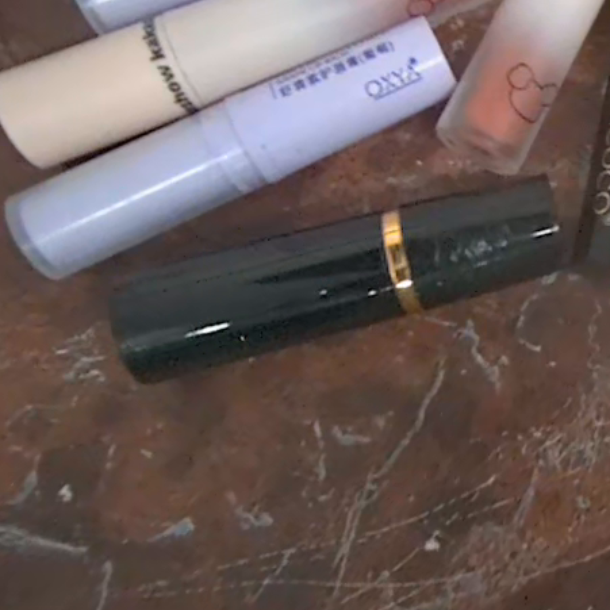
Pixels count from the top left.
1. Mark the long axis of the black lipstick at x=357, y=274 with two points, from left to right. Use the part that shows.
x=114, y=338 and x=558, y=222
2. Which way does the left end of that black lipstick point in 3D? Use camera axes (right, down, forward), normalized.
x=-0.94, y=0.24, z=0.24
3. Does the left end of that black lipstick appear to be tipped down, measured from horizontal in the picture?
yes
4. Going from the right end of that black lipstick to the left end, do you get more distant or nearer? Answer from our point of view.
more distant
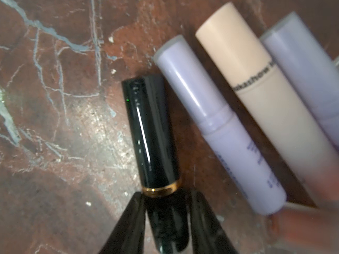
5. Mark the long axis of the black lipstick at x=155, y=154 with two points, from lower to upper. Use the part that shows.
x=176, y=253 and x=138, y=77
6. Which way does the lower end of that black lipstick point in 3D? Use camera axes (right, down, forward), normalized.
x=0.21, y=0.96, z=0.19
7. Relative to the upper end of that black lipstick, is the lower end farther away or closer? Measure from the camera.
farther away
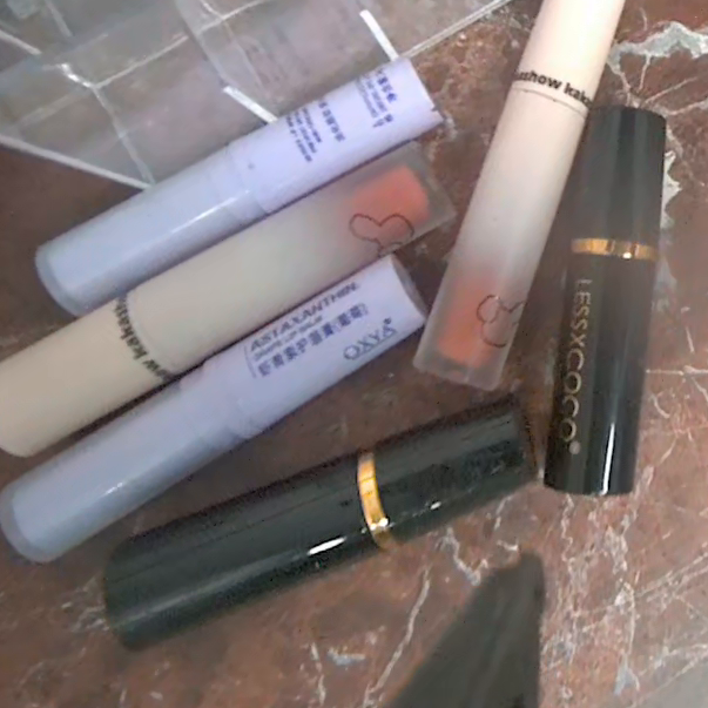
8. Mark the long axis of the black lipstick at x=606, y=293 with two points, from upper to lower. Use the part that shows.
x=621, y=107 and x=590, y=494
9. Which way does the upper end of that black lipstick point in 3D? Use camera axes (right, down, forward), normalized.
x=0.10, y=-0.99, z=-0.02
